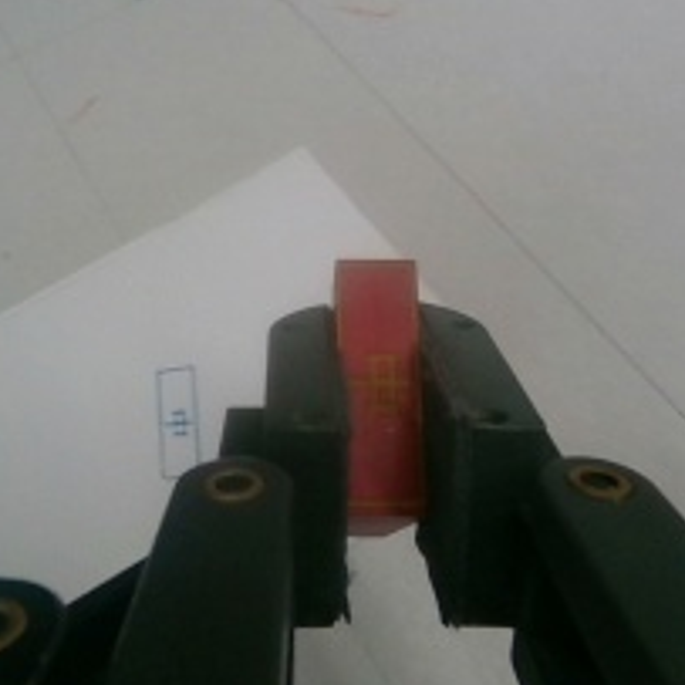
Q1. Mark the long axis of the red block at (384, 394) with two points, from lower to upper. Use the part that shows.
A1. (393, 534) and (374, 259)

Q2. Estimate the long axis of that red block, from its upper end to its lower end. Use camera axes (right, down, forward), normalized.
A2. (0.04, 0.91, -0.40)

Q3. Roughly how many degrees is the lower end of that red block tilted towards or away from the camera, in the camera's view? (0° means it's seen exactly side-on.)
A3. Towards by 20°.

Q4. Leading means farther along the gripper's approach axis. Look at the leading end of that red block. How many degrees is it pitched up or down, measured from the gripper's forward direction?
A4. Up by 47°.

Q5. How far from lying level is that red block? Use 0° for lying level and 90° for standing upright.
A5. 4°.

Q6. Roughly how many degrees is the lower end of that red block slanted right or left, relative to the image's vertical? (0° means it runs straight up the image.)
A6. Right by 4°.

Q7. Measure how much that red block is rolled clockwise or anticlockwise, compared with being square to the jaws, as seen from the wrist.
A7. Anticlockwise by 2°.

